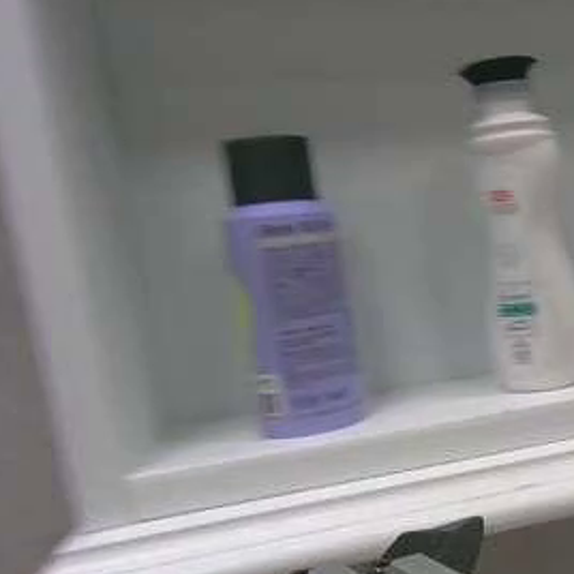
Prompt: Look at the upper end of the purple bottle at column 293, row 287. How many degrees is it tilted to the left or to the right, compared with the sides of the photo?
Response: 11 deg left.

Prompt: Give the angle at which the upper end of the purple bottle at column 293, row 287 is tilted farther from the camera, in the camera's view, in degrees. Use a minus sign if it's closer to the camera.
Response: 1

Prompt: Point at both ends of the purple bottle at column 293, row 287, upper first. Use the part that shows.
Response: column 262, row 136 and column 323, row 431

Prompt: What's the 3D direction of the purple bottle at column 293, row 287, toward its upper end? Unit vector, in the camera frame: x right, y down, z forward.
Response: [-0.18, -0.98, 0.01]

